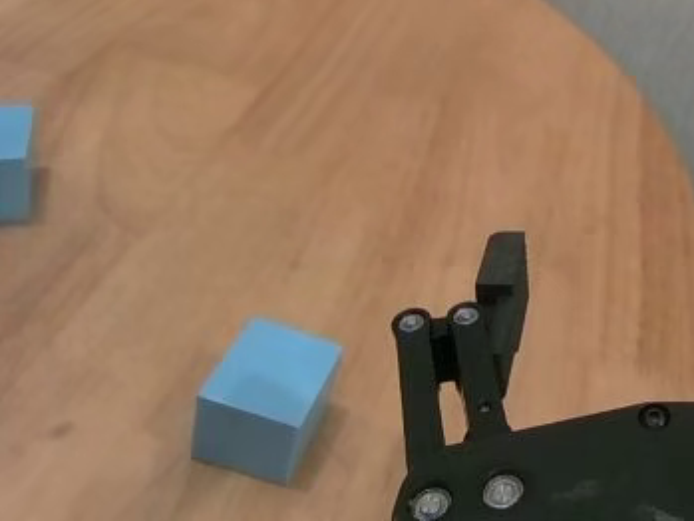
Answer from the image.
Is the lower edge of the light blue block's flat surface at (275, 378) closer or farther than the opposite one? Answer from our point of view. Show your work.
Normal (right, down, forward): (0.12, -0.67, -0.74)
Result: Closer
